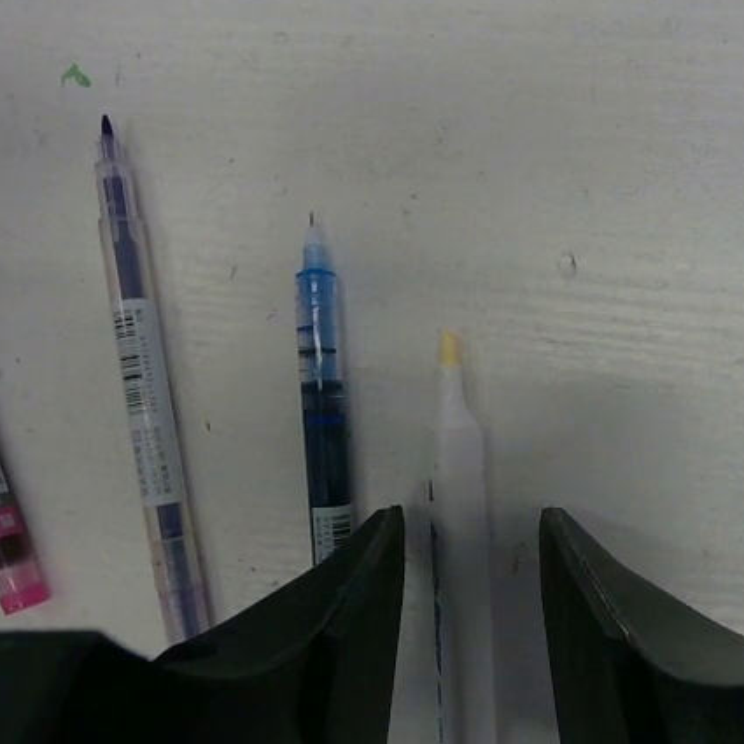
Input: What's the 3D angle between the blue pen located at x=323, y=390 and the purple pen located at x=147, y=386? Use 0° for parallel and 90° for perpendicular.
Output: 6°
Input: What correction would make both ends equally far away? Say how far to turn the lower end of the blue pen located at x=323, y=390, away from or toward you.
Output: turn it 2° away from me
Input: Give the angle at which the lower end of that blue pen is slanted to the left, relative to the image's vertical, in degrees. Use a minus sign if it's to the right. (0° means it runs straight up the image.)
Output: -4
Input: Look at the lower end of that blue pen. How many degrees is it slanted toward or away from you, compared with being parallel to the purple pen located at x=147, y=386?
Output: 2° away
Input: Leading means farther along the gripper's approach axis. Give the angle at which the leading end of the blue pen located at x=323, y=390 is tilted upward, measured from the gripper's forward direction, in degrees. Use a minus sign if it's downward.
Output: 41
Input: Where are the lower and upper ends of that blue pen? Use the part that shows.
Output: x=335, y=562 and x=312, y=214
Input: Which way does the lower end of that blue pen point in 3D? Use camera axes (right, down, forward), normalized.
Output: [0.06, 1.00, -0.06]
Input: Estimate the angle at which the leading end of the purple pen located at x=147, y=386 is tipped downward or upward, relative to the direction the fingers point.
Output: 40° up
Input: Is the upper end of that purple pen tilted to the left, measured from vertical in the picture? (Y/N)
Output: Y
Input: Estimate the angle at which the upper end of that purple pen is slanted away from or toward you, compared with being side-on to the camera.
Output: 7° away
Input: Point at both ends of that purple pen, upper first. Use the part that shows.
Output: x=105, y=114 and x=189, y=639
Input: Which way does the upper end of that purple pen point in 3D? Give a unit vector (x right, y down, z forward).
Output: [-0.15, -0.98, 0.09]
